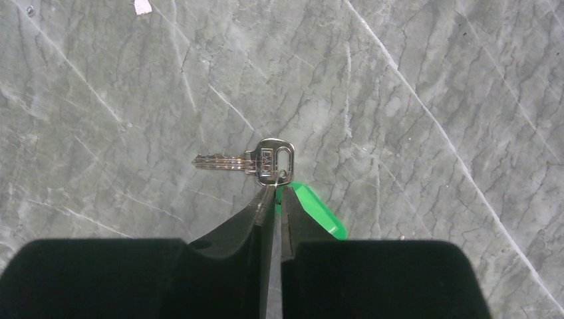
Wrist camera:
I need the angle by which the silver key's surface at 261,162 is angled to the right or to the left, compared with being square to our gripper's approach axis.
1° to the left
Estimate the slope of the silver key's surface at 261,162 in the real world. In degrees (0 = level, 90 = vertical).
1°
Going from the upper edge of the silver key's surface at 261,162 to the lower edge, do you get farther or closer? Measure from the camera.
Farther
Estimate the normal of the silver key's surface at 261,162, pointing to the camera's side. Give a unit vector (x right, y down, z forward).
(-0.04, 0.19, -0.98)
